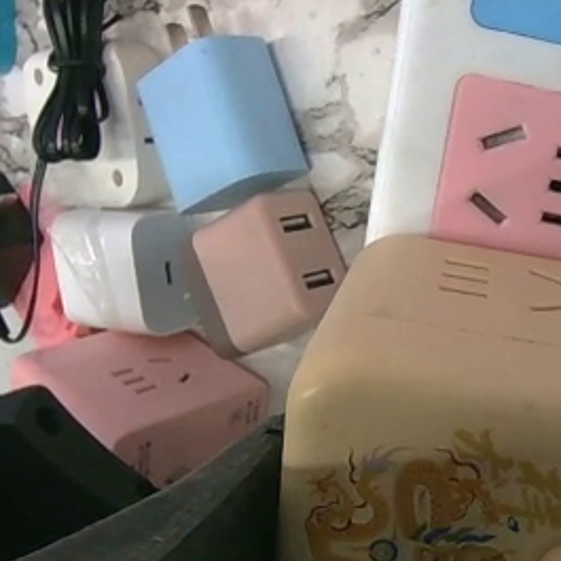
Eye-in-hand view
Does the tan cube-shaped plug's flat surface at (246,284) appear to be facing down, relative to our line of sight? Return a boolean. true
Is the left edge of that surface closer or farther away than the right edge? farther away
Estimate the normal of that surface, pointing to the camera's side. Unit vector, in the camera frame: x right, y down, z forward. [-0.69, 0.17, -0.70]
